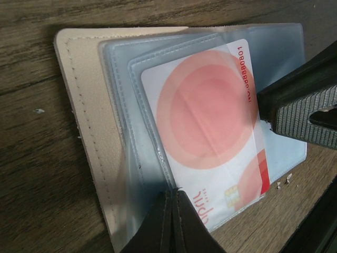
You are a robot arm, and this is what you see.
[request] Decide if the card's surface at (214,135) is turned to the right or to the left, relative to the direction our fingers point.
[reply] to the right
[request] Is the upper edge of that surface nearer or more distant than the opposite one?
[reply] nearer
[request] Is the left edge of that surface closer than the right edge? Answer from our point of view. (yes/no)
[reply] yes
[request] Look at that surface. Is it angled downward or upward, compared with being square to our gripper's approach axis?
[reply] upward
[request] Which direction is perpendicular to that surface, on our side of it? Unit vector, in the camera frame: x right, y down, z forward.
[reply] x=0.40, y=0.18, z=-0.90
